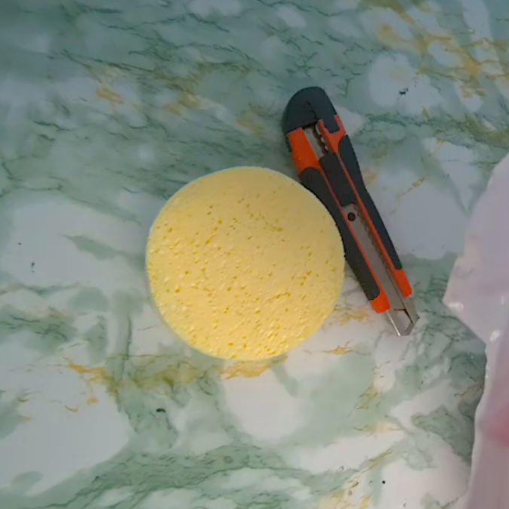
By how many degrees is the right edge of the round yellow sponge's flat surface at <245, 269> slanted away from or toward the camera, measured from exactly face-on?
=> away by 7 deg
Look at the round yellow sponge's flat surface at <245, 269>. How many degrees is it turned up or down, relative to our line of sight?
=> up by 8 deg
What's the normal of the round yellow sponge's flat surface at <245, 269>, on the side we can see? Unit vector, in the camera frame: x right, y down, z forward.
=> x=0.13, y=-0.16, z=-0.98
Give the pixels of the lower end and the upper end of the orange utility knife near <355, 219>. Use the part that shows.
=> <409, 333> and <296, 92>
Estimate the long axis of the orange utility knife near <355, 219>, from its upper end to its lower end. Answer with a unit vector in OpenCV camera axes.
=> x=0.45, y=0.89, z=-0.01
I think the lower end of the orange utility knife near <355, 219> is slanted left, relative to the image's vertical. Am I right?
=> no
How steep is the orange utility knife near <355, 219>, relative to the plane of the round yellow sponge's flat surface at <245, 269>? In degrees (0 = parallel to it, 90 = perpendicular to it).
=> 4 deg
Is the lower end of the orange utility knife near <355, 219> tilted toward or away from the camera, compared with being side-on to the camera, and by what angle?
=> away by 1 deg
